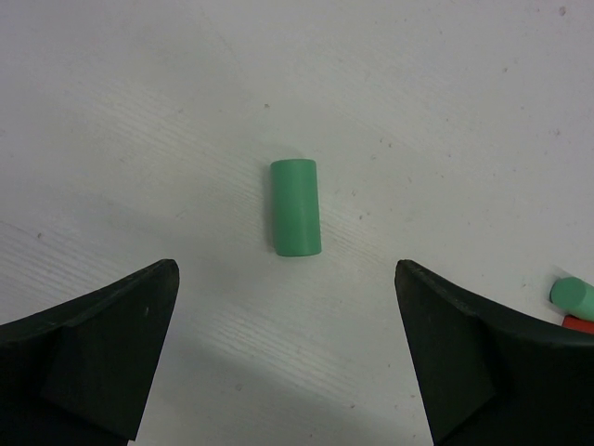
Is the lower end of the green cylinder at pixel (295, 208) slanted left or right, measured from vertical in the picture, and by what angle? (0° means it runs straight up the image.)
right by 6°
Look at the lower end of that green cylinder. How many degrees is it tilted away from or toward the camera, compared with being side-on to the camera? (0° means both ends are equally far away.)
0°
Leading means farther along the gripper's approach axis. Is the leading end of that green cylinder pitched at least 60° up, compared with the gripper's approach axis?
no
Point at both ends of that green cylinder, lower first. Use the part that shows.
(300, 256) and (291, 159)
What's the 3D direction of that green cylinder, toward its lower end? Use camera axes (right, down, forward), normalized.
(0.10, 0.99, 0.03)
